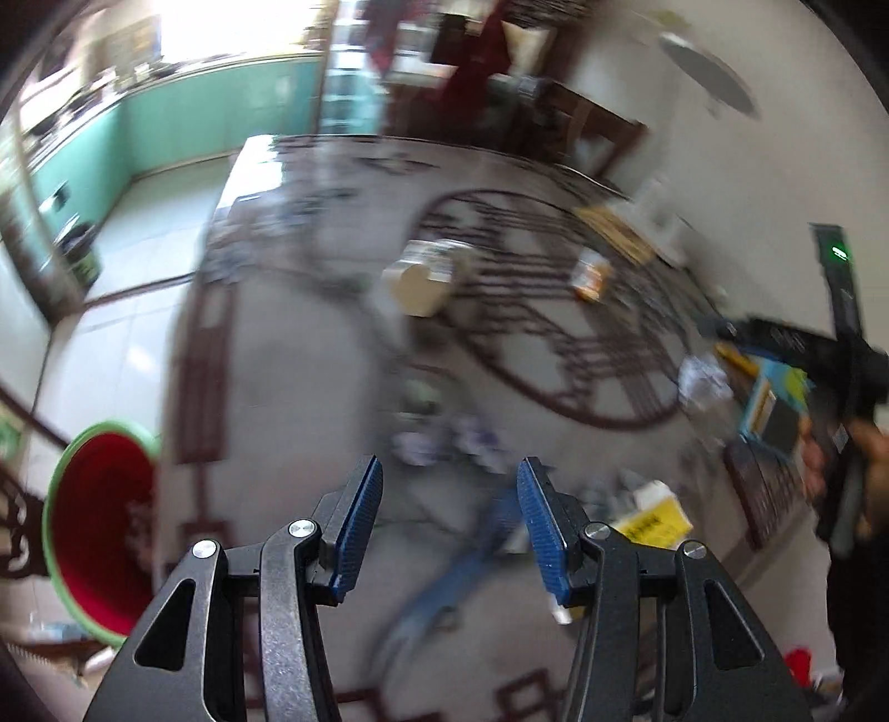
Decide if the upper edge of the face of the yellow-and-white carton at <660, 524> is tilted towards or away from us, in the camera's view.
away
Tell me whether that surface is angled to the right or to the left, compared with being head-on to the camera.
right
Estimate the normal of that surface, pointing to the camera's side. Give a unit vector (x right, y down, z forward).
x=0.19, y=-0.68, z=-0.71
